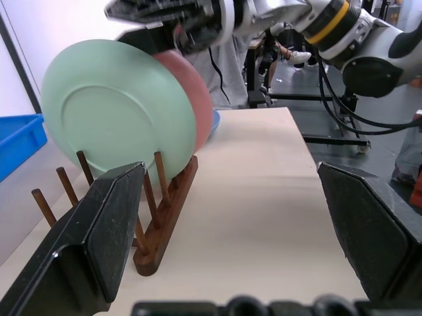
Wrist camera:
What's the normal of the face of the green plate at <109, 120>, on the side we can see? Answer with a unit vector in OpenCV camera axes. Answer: x=-0.16, y=0.53, z=-0.83
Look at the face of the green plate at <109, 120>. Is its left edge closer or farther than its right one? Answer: farther
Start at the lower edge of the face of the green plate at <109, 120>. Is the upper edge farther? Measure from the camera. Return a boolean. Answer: false
